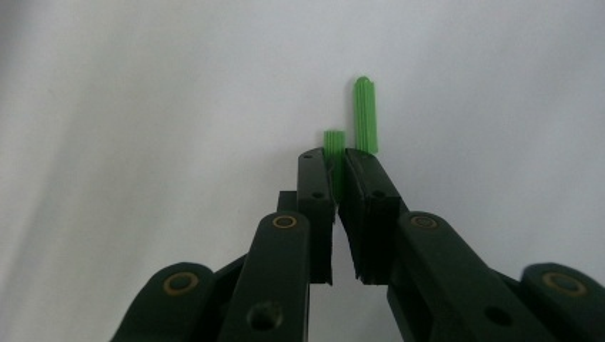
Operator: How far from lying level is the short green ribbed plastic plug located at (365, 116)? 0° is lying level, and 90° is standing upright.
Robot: 2°
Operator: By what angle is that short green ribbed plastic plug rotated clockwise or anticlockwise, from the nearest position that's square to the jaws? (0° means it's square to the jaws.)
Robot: anticlockwise by 4°
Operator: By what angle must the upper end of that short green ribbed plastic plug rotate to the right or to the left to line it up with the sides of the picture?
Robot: turn it to the right by 2°
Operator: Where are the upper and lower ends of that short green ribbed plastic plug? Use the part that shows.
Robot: (363, 77) and (366, 153)
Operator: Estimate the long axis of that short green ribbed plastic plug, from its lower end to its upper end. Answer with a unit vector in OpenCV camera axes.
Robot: x=-0.08, y=-0.98, z=-0.18
